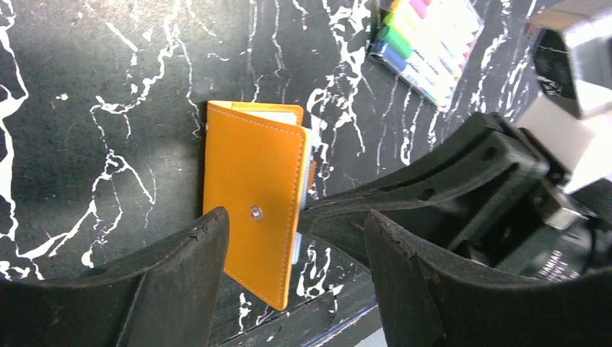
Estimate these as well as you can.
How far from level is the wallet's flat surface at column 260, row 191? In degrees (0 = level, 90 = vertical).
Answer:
71°
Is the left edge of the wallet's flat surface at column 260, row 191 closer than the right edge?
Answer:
no
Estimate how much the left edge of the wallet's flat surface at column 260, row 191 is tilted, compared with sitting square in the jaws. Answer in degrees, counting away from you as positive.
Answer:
33
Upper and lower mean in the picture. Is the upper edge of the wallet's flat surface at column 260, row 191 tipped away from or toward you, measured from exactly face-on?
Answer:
toward
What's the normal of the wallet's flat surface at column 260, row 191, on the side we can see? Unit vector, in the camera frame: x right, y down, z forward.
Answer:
[-0.53, 0.15, -0.83]
